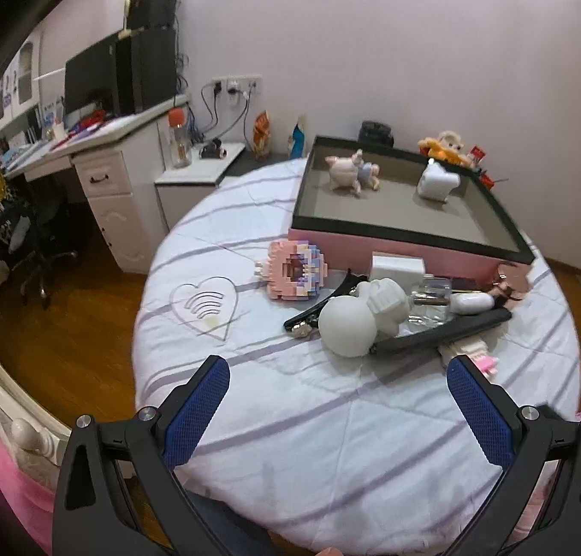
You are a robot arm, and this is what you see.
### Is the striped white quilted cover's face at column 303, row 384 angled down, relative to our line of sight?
No.

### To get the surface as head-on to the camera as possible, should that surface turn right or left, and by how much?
Turn it 2° left.

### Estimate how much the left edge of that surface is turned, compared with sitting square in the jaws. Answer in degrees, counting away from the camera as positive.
-7

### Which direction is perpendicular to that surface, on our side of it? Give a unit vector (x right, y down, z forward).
[0.01, -0.65, -0.76]

